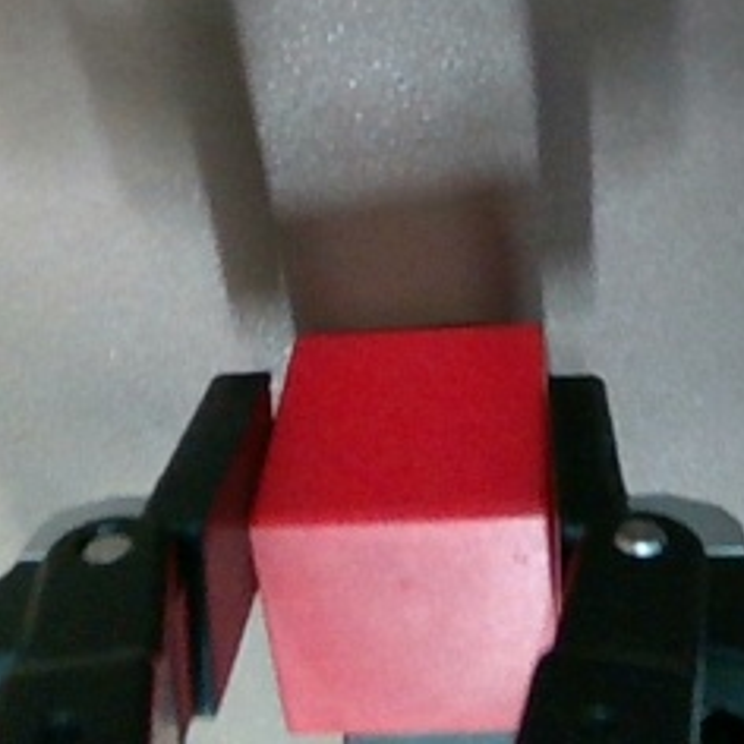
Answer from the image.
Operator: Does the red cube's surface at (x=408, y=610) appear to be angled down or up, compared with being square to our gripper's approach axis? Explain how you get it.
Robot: Normal (right, down, forward): [-0.09, 0.59, -0.80]
Fingers: [0.08, -0.40, 0.91]
Result: Down
